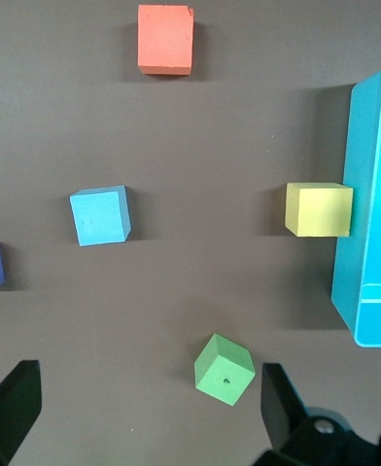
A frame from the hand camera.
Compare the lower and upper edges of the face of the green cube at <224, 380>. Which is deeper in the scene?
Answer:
Lower.
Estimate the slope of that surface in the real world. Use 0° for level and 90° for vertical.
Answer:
2 degrees.
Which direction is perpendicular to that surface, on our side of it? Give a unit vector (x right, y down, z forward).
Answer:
(-0.02, 0.27, -0.96)
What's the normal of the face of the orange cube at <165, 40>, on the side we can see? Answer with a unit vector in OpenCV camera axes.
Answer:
(0.02, 0.32, -0.95)
